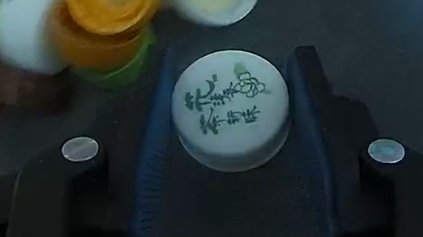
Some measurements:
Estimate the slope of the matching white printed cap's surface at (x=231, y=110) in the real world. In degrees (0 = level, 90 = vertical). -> 6 degrees
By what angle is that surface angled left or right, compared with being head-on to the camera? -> 4 degrees left
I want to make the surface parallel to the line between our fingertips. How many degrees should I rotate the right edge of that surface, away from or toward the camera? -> Turn it 5 degrees away from the camera
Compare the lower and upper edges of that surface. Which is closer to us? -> Lower
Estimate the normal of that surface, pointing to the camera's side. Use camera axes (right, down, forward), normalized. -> [-0.11, -0.23, -0.97]
